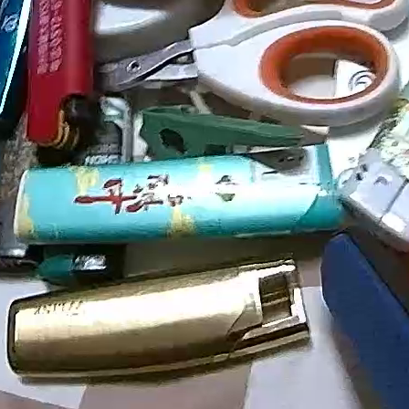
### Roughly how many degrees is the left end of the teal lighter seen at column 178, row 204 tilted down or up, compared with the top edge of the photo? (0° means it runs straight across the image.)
0°

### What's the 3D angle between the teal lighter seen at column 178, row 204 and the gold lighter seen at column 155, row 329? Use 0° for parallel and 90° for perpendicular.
13°

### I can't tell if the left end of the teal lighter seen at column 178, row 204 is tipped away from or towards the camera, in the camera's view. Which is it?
away

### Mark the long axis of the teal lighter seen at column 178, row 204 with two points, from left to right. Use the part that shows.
column 13, row 201 and column 341, row 198

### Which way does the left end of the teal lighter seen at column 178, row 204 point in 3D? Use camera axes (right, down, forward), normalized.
(-0.99, 0.01, 0.15)

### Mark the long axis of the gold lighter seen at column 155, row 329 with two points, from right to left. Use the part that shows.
column 303, row 299 and column 5, row 347

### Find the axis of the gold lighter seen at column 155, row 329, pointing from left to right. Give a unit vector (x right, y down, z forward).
(0.97, -0.22, -0.10)

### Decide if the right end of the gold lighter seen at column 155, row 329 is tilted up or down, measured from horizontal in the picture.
up

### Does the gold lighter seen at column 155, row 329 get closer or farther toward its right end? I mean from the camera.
closer

